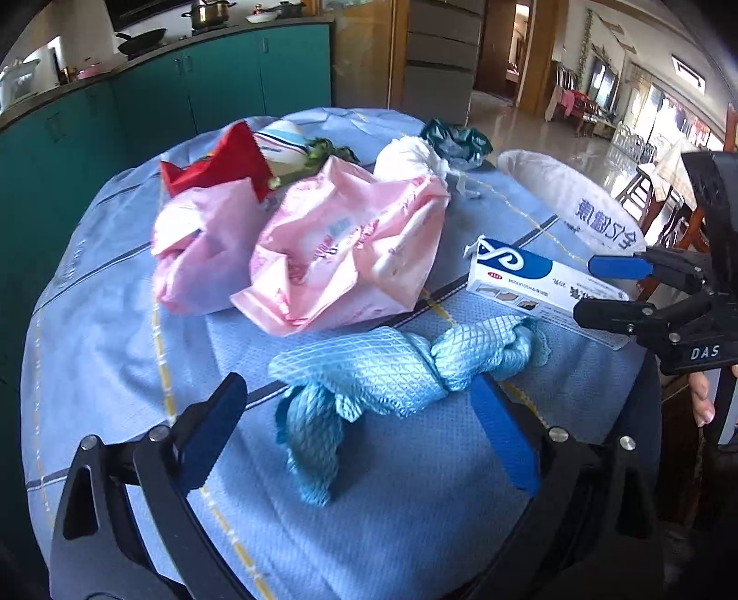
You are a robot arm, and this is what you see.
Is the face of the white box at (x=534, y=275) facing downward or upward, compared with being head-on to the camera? Up.
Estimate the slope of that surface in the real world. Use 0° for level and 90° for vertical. 4 degrees.
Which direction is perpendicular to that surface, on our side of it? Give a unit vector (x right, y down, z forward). [0.01, -0.56, -0.83]
